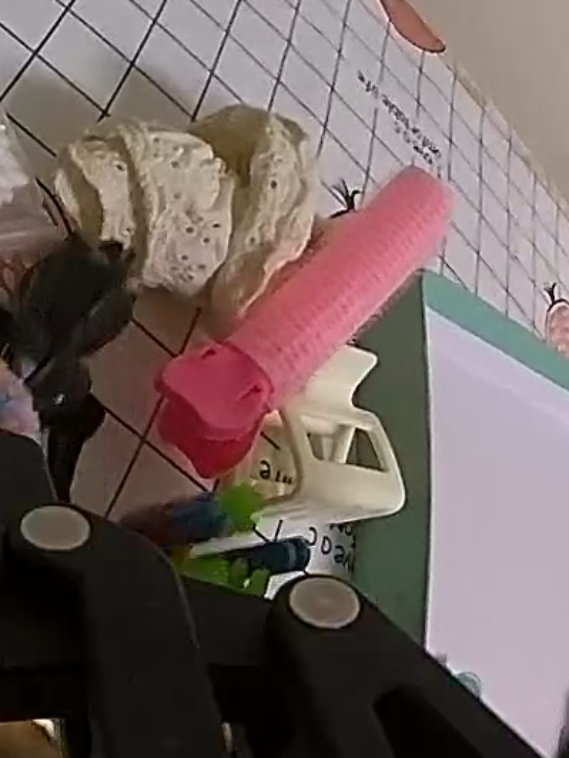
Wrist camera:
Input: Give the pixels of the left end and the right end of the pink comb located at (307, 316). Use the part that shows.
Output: (166, 441) and (439, 181)
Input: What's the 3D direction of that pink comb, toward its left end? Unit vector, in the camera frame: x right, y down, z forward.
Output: x=-0.68, y=0.61, z=-0.41
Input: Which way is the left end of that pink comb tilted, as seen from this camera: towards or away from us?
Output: Towards us
